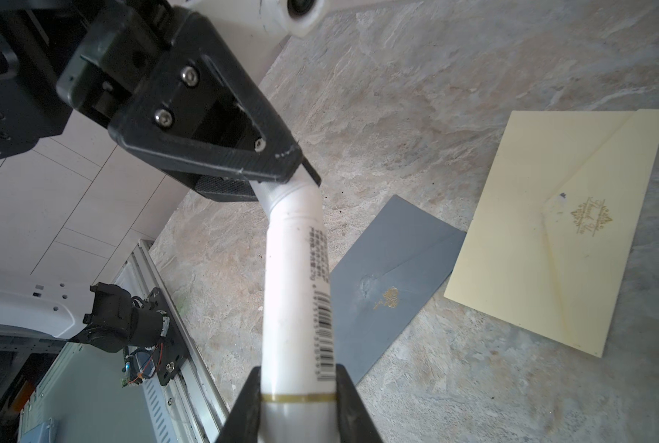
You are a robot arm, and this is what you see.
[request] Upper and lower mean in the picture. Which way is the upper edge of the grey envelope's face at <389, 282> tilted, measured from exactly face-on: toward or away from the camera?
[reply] away from the camera
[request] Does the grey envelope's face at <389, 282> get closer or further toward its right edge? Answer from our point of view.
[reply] closer
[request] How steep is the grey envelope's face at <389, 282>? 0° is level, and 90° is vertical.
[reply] 1°
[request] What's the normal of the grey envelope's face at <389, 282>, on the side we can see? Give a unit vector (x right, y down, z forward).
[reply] (-0.41, -0.45, -0.80)
